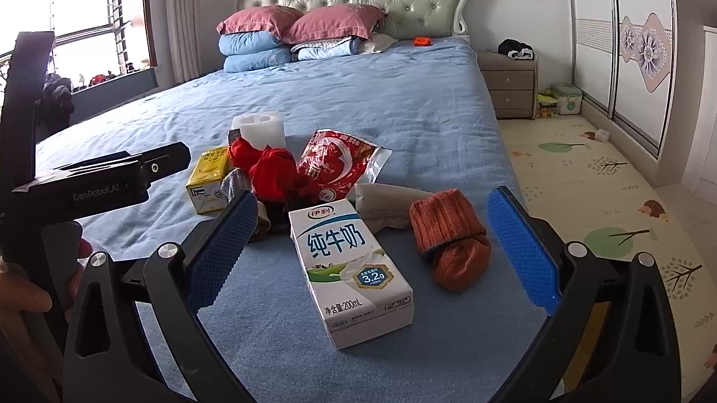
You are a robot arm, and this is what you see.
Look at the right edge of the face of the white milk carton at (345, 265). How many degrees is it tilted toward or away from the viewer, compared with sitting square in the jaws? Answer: 4° toward the viewer.
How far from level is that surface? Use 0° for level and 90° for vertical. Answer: 1°.
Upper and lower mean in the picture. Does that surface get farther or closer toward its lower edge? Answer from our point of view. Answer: Closer.
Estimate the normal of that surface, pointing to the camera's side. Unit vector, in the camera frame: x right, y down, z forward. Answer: x=-0.09, y=-0.82, z=-0.56
